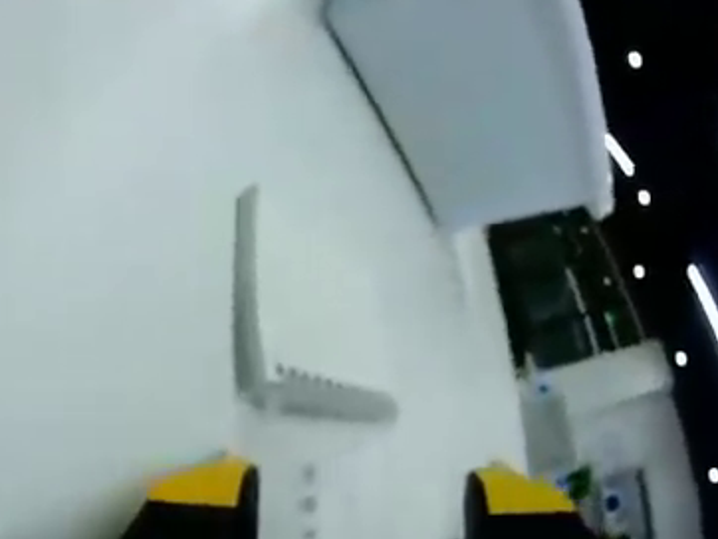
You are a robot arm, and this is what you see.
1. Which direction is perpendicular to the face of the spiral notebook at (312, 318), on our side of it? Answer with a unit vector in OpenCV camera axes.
[0.88, -0.34, -0.34]
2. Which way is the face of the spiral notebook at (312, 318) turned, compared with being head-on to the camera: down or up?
Up
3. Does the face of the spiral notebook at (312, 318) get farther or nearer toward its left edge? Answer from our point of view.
Nearer
